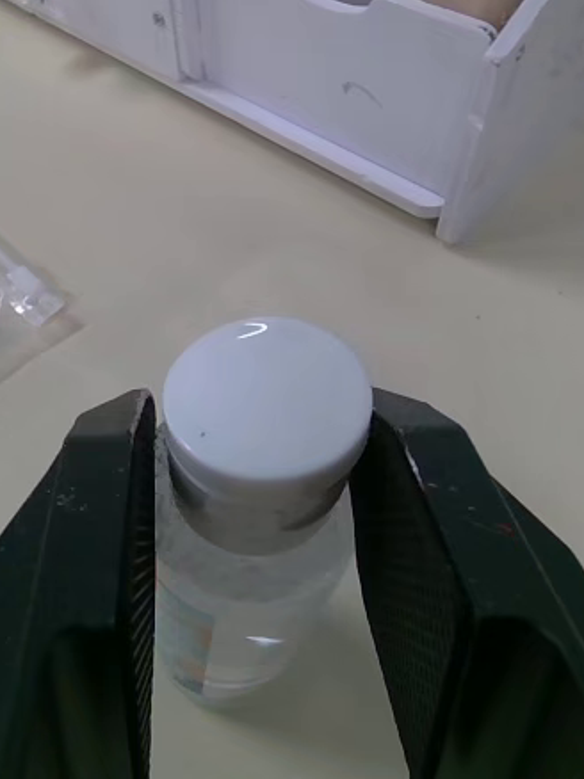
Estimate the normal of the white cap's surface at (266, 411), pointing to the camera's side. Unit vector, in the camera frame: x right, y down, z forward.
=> [0.06, -0.66, -0.75]
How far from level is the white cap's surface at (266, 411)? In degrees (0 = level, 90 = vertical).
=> 8°.
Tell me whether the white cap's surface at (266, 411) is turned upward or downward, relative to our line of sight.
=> Up.
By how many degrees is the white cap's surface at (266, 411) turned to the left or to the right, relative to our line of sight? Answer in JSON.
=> {"direction": "right", "degrees": 2}
